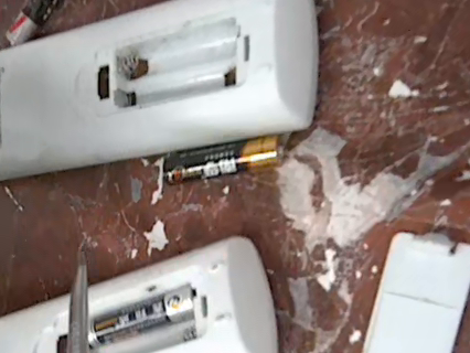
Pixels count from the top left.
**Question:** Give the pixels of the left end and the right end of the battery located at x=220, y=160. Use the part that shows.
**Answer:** x=158, y=171 and x=284, y=149

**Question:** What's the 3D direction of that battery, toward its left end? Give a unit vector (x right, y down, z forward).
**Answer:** (-0.94, 0.13, 0.33)

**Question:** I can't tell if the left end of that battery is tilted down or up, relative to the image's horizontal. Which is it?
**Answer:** Down.

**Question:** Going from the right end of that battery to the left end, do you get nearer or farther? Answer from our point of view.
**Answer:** Farther.

